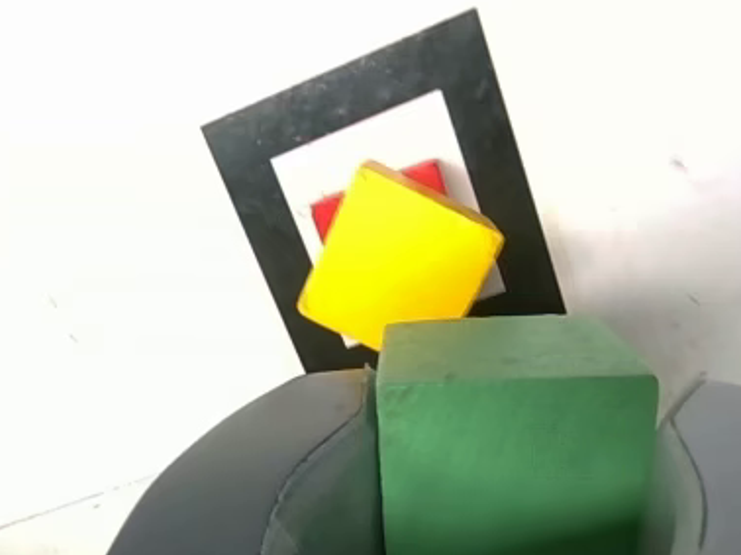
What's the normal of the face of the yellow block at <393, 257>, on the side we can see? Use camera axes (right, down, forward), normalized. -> x=-0.16, y=0.19, z=-0.97
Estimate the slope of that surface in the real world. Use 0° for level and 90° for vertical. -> 6 degrees
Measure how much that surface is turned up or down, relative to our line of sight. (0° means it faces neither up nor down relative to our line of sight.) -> Down by 10 degrees
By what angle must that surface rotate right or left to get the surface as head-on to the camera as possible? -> Turn it right by 8 degrees
